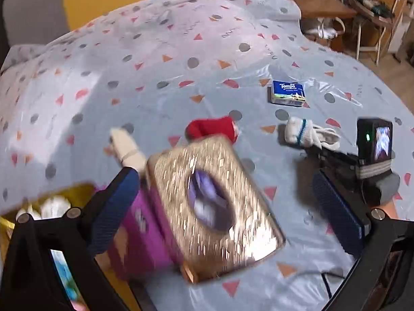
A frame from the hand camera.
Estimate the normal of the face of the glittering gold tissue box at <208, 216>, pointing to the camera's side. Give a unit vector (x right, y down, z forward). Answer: x=-0.01, y=-0.49, z=-0.87
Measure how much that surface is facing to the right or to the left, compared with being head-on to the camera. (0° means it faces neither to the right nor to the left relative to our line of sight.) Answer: 0°.
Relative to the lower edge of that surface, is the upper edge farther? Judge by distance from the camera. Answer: Yes.
